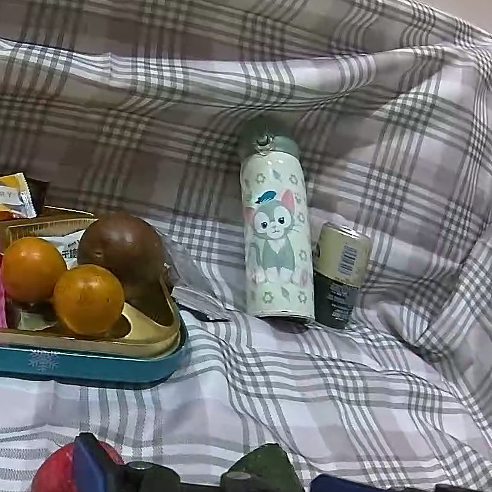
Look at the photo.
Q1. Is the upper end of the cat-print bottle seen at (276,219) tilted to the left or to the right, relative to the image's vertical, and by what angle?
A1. Left by 3 degrees.

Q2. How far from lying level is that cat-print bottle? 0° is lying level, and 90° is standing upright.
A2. 48 degrees.

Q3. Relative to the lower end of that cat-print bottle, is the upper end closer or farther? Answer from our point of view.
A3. Farther.

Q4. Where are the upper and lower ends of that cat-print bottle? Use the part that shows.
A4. (266,118) and (278,321)

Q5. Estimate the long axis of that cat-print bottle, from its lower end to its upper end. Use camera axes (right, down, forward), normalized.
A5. (0.01, -0.95, 0.31)

